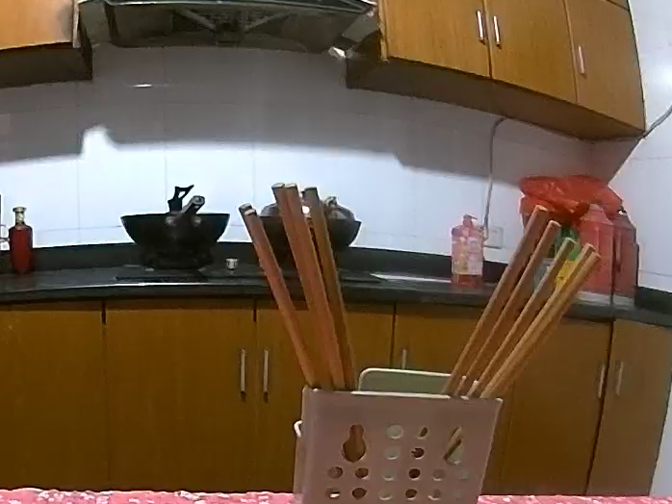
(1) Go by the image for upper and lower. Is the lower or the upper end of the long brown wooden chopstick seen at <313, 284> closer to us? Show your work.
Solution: Ends: upper <283, 183>; lower <339, 387>
Axis, lower to upper (right, down, forward): (-0.21, -0.90, -0.37)
Result: the upper end
